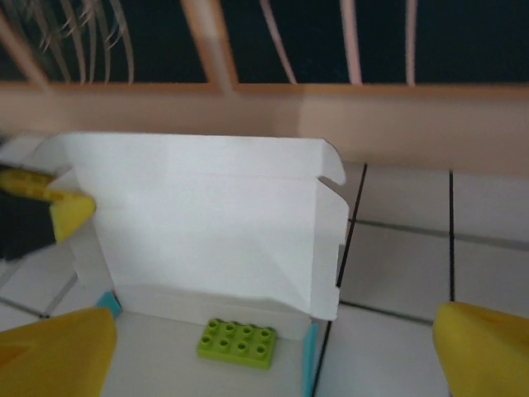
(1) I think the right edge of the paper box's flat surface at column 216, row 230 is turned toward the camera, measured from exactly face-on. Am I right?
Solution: yes
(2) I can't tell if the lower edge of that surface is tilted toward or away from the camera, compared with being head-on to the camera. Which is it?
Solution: away
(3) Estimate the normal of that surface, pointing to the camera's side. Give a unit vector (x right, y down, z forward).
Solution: (-0.21, 0.45, -0.87)
